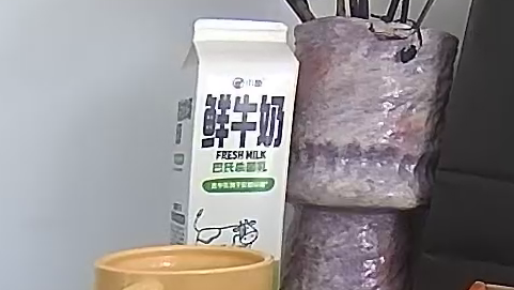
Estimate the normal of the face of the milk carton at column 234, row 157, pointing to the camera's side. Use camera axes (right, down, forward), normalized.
[0.26, 0.00, -0.97]
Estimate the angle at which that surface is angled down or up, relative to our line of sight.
1 deg down.
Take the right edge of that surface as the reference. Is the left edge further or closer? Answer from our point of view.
Closer.
